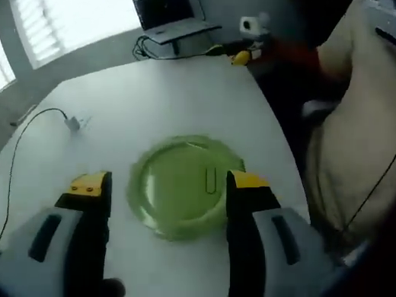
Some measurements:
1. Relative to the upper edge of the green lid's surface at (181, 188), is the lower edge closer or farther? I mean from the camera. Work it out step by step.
Normal (right, down, forward): [-0.09, -0.61, -0.78]
Result: closer
